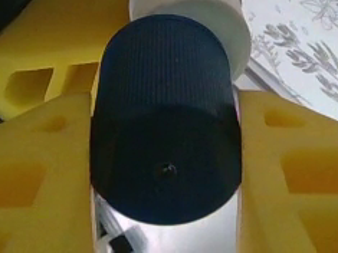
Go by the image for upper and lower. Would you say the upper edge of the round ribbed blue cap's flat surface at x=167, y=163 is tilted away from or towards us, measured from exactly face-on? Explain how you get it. Normal (right, down, forward): (0.00, 0.58, -0.81)
Result: Towards
